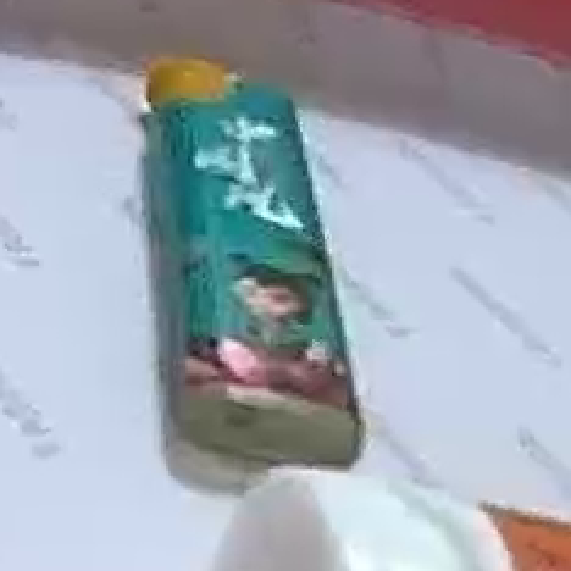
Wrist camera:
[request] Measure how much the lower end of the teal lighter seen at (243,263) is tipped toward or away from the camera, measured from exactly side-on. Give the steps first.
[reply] Ends: lower (270,473); upper (209,54)
Axis, upper to lower (right, down, forward): x=0.09, y=0.63, z=-0.77
Result: 53 degrees toward the camera
